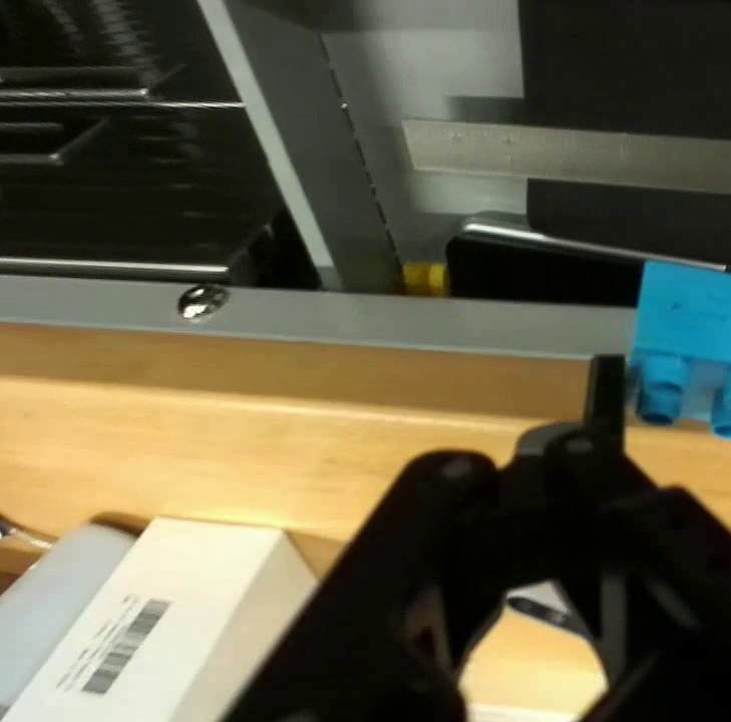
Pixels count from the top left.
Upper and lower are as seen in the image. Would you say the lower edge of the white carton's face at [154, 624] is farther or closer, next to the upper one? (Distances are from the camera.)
closer
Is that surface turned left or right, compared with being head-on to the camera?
left
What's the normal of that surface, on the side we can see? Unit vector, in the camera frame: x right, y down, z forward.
[-0.31, -0.73, -0.61]
